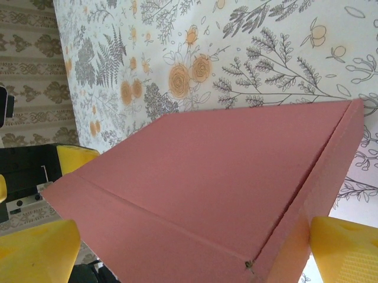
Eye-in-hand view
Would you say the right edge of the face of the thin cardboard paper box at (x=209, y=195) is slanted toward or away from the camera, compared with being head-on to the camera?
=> toward the camera
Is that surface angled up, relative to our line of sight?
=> yep
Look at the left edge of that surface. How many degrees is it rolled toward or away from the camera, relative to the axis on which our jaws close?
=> away from the camera by 18 degrees
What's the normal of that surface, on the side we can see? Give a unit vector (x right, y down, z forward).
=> [-0.32, -0.88, -0.36]
